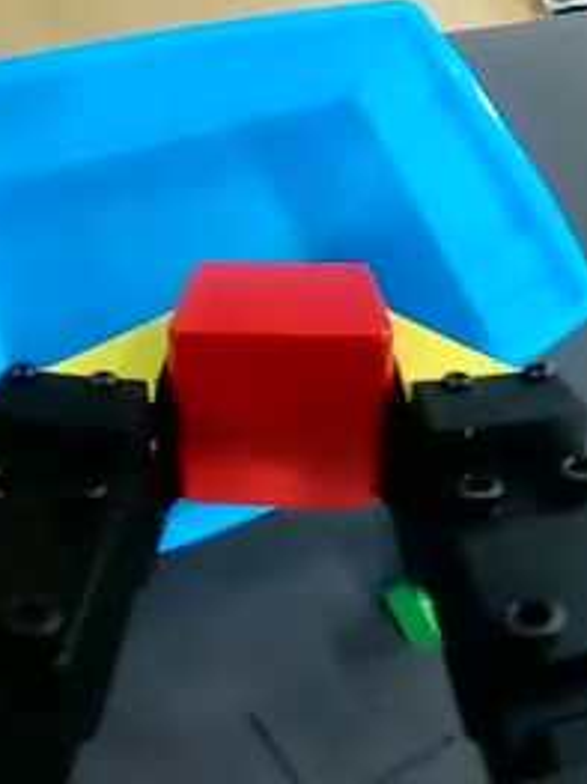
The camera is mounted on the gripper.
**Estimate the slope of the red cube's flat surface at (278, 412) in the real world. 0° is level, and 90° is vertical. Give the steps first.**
Normal (right, down, forward): [-0.05, 0.47, -0.88]
Up: [0.30, -0.17, -0.94]
Result: 43°

